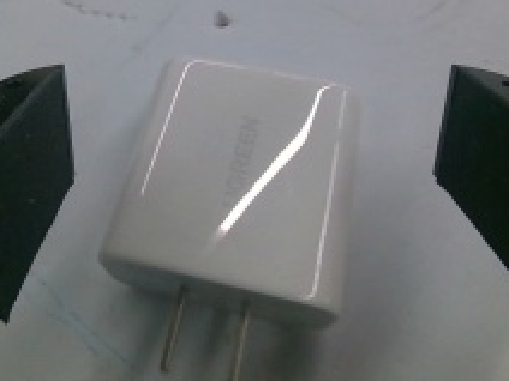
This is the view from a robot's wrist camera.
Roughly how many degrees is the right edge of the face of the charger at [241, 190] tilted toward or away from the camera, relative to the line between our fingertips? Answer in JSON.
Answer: {"direction": "toward", "degrees": 1}
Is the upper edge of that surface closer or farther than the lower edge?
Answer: farther
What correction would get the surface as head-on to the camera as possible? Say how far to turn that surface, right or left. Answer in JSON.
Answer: {"turn": "left", "degrees": 2}
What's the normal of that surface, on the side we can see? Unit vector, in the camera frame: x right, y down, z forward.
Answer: [0.06, -0.38, -0.92]
